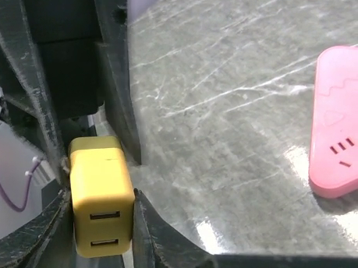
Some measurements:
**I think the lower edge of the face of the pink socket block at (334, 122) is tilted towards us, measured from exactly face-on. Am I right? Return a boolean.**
True

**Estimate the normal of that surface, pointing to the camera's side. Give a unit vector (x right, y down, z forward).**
(-0.37, -0.40, -0.84)

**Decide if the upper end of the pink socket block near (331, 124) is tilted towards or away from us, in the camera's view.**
Away from us.

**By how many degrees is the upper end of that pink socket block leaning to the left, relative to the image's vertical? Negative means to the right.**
-3

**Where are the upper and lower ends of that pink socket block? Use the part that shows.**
(334, 47) and (327, 198)

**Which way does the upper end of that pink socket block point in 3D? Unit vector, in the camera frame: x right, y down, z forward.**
(0.16, -0.91, 0.37)

